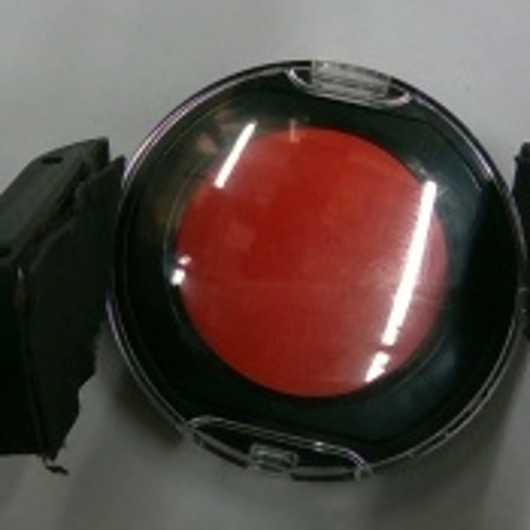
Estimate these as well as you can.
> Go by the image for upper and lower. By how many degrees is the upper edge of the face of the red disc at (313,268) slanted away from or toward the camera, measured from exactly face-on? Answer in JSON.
{"direction": "away", "degrees": 8}
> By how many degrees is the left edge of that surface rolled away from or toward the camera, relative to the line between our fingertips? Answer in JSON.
{"direction": "toward", "degrees": 1}
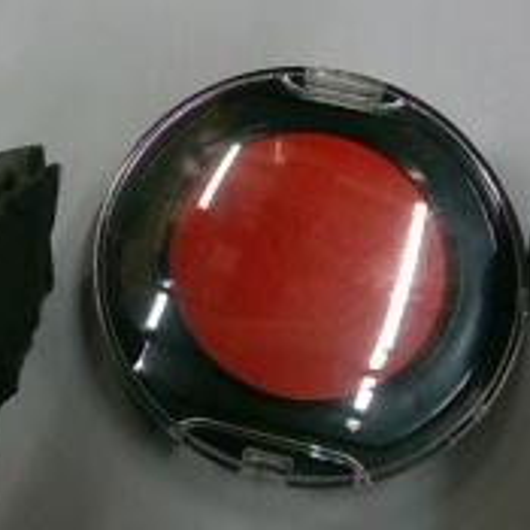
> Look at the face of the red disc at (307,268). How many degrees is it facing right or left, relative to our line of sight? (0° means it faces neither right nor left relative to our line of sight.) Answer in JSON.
{"direction": "right", "degrees": 7}
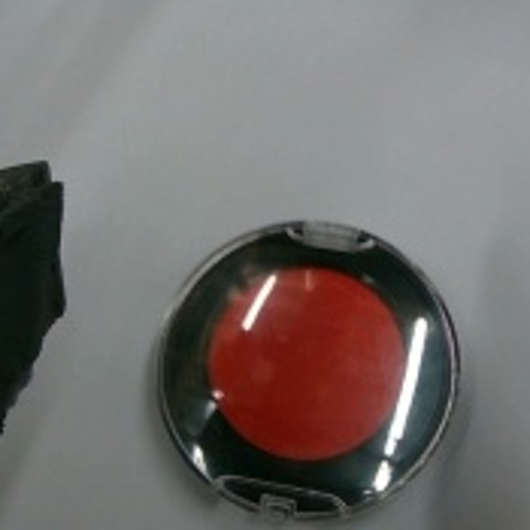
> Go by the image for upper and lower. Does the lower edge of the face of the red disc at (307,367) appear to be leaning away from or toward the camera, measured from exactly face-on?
Toward
